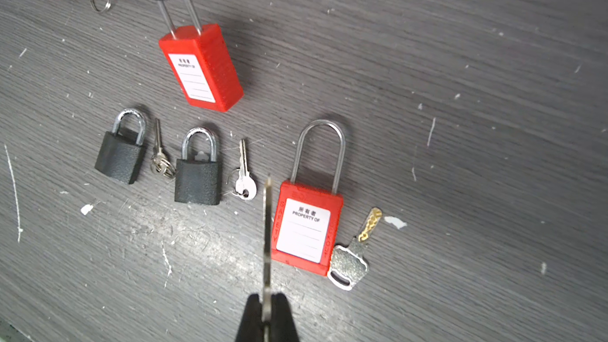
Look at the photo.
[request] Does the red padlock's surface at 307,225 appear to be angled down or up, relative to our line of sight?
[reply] down
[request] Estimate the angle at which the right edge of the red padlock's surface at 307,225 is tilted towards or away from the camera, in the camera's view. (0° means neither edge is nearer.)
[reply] 5 deg towards
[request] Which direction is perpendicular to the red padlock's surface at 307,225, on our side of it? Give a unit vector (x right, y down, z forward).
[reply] (-0.10, 0.07, -0.99)
